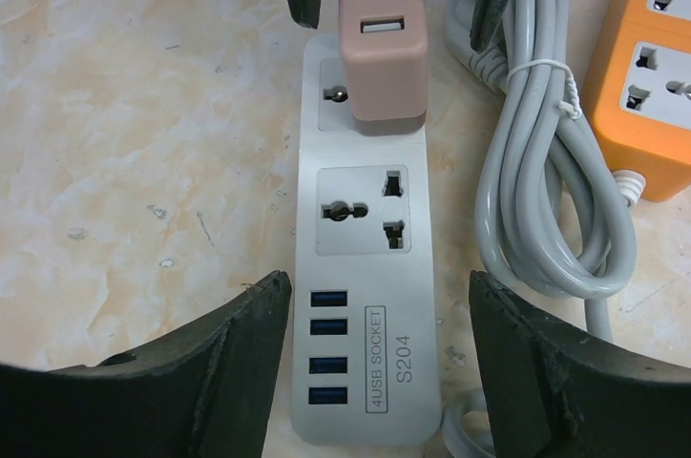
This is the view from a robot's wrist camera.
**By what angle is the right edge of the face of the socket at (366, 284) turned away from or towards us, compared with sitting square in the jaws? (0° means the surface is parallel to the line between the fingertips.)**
Towards by 4°

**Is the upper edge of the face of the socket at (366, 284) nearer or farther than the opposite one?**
Farther

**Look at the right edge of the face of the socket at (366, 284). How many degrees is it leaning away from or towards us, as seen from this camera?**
Towards by 6°

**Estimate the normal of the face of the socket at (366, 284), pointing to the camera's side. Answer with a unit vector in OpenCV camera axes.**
(-0.15, -0.29, -0.95)

